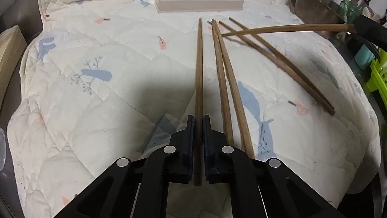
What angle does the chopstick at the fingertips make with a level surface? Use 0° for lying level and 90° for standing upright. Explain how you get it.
Ends: upper column 200, row 18; lower column 197, row 185
Axis, lower to upper (right, down, forward): x=0.03, y=-0.86, z=0.51
Up: x=0.10, y=-0.46, z=-0.88
Result: 3°.
